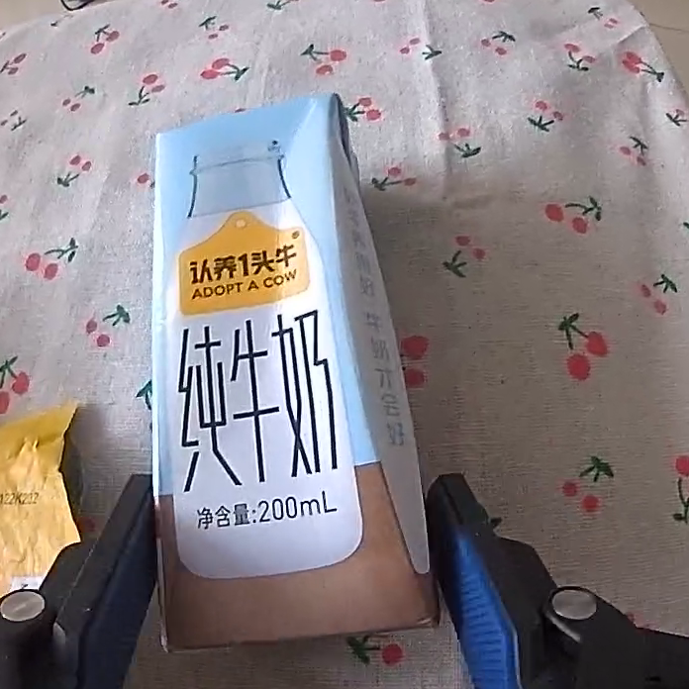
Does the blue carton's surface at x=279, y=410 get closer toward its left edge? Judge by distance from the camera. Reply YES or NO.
NO
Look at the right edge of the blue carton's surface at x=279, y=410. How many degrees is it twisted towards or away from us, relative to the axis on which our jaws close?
13 degrees towards us
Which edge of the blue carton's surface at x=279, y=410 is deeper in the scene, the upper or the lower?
The upper edge
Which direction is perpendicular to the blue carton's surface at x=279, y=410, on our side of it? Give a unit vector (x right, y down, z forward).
x=-0.16, y=-0.37, z=-0.91
